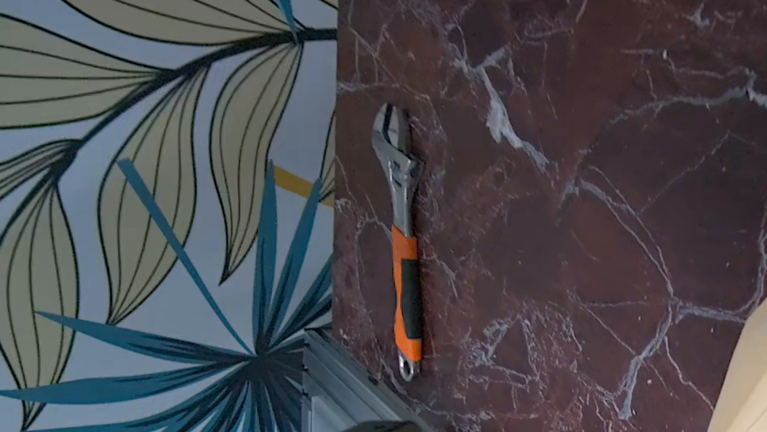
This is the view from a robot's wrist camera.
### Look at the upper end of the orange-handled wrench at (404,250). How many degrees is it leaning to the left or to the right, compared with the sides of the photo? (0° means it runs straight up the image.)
left by 3°

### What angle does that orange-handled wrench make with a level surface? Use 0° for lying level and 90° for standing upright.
1°

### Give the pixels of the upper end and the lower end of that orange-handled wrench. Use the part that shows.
(396,105) and (412,379)

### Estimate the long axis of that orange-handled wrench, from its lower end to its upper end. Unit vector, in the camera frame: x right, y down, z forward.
x=0.01, y=-1.00, z=0.02

